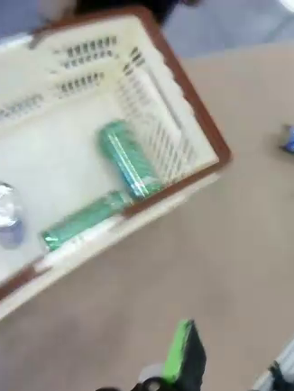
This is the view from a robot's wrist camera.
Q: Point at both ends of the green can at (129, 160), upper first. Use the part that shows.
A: (107, 124) and (152, 195)
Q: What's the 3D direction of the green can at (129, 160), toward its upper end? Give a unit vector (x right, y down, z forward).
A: x=-0.56, y=-0.82, z=0.12
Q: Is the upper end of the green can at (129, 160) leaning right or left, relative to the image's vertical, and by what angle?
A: Left by 32 deg.
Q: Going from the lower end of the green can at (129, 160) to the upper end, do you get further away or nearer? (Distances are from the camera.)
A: Further away.
